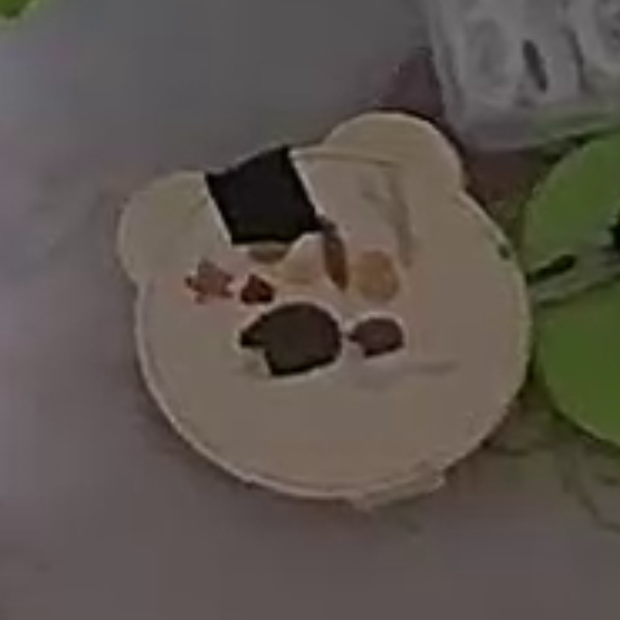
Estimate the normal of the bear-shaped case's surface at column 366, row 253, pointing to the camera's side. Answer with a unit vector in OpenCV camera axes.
(-0.17, -0.09, -0.98)

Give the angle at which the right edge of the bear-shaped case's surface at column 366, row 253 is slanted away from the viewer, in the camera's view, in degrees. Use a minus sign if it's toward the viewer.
-8

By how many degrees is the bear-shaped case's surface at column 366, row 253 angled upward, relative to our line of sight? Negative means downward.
7

